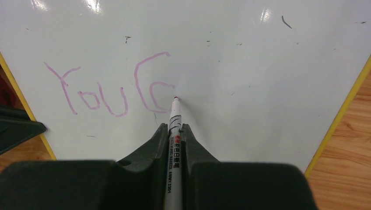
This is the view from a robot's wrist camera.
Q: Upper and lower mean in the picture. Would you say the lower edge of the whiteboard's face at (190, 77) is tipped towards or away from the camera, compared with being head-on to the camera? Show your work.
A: Normal (right, down, forward): x=-0.08, y=0.52, z=-0.85
Result: away
